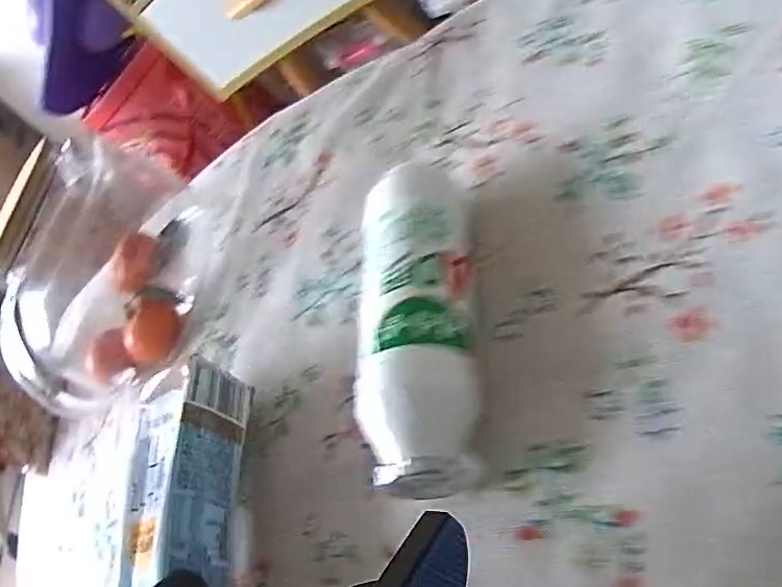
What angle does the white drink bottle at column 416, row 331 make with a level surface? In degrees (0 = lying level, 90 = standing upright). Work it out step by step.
Ends: upper column 412, row 163; lower column 431, row 498
Axis, lower to upper (right, down, forward): [-0.02, -0.85, 0.52]
Up: [-0.64, -0.45, -0.63]
Result: 4°.
